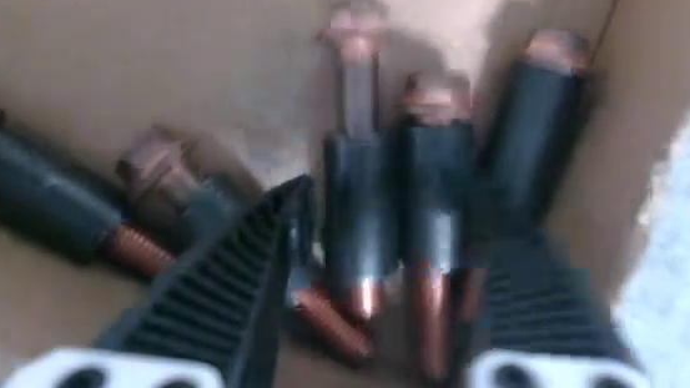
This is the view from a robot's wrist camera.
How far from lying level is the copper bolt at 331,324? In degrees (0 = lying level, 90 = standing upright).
11°.

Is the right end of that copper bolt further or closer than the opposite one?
Further.

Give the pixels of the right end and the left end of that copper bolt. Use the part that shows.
370,359 and 295,291

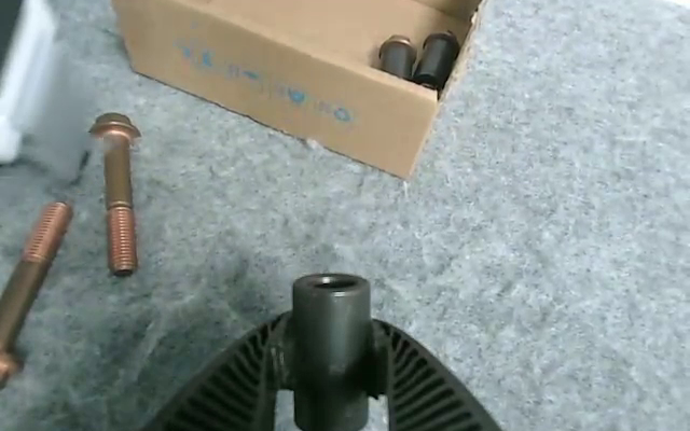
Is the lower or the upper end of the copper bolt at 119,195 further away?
Upper.

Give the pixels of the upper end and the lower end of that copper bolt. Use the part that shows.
117,113 and 121,275

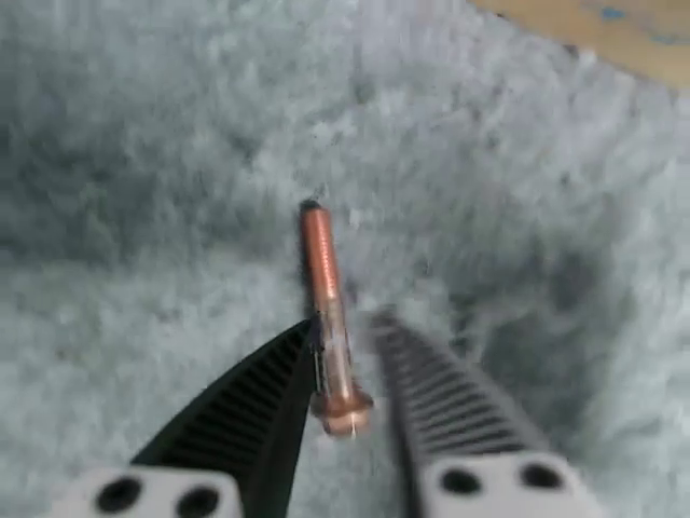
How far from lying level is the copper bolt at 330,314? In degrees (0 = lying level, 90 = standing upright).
6°.

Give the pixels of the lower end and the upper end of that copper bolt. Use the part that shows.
349,435 and 312,200

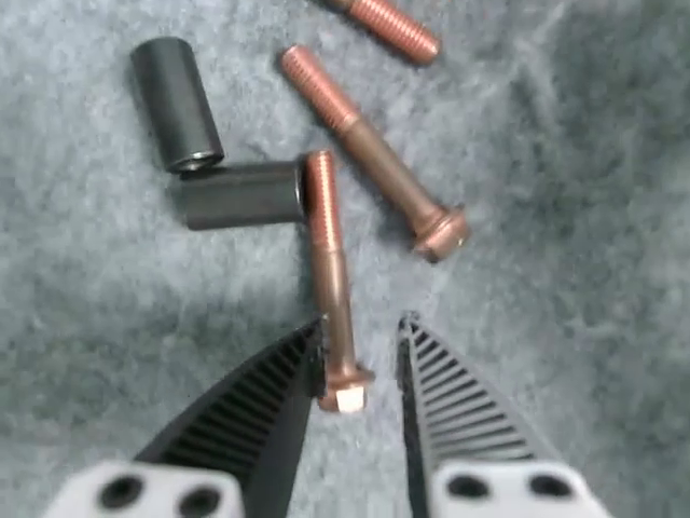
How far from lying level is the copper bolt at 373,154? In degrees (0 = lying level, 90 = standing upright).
3°.

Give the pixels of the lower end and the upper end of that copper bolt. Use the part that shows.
453,251 and 286,50

